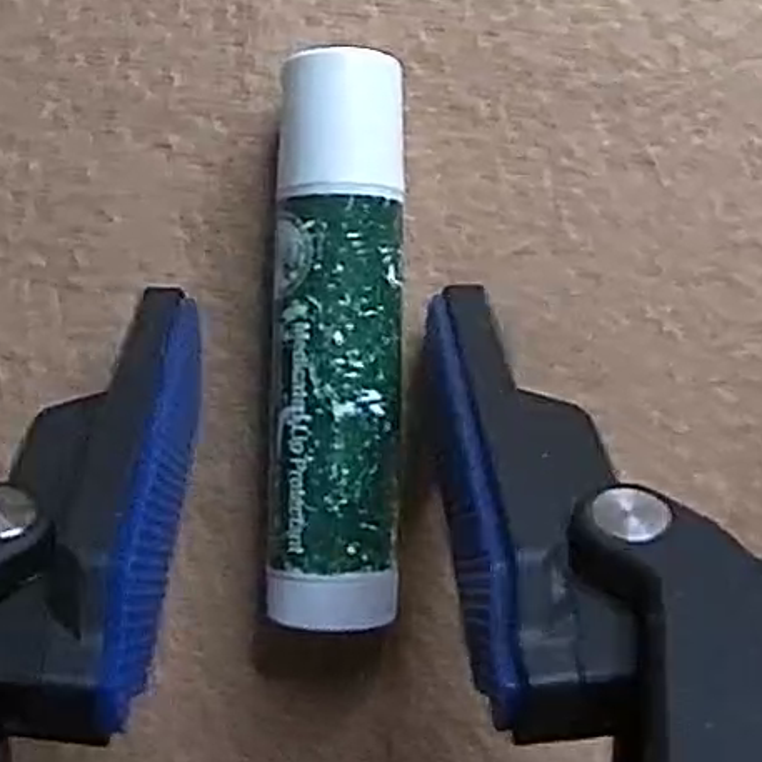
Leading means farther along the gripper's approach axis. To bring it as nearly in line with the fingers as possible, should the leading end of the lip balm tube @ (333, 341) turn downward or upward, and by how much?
turn it 58 deg down
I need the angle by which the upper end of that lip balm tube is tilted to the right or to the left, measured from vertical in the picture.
2 deg right
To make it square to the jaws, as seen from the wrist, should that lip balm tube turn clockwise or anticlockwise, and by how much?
turn it 2 deg anticlockwise
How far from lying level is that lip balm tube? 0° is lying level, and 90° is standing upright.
1 deg
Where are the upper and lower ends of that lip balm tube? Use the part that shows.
(339, 45) and (324, 634)
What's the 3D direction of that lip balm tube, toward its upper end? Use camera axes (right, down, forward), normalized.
[0.02, -1.00, -0.02]
